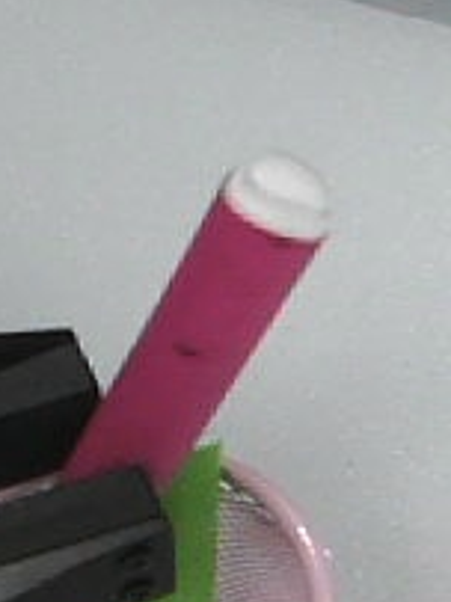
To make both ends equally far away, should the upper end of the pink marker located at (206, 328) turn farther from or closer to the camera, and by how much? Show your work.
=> Ends: upper (302, 166); lower (104, 496)
Axis, lower to upper (right, down, forward): x=0.39, y=-0.69, z=-0.61
Result: turn it 39 deg farther from the camera
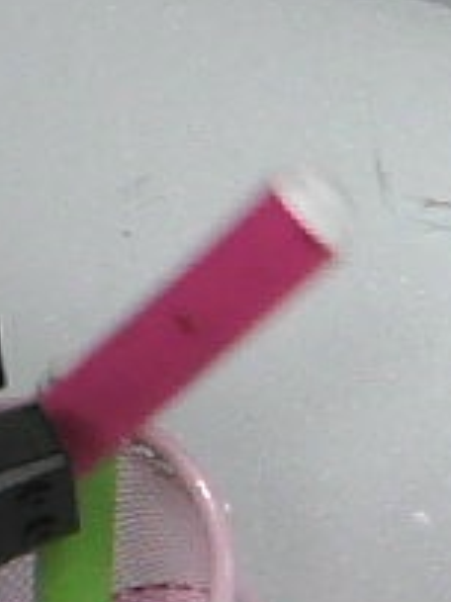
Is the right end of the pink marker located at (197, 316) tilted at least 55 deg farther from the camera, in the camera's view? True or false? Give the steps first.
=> Ends: right (336, 190); left (51, 448)
Axis, left to right (right, down, forward): x=0.57, y=-0.54, z=-0.62
Result: false
